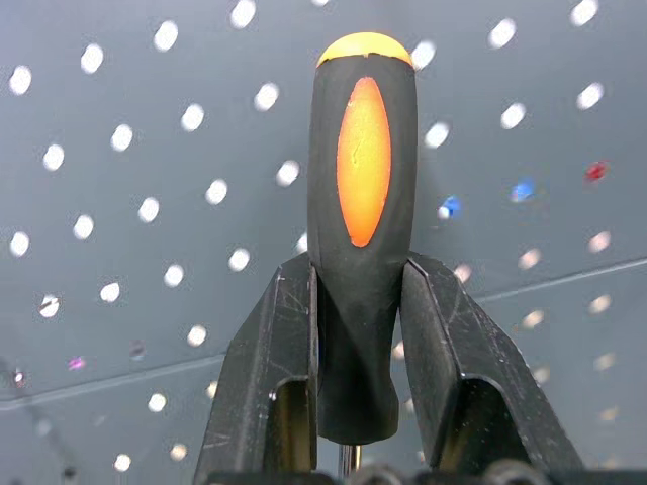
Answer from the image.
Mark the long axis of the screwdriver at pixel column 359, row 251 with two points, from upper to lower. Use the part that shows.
column 365, row 32 and column 351, row 474
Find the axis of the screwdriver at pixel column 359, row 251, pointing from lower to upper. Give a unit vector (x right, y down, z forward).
[0.02, -0.99, -0.16]
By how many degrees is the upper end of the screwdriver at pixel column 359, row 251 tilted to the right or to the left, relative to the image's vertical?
2 deg to the right
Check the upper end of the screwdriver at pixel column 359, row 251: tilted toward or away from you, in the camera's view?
Toward me
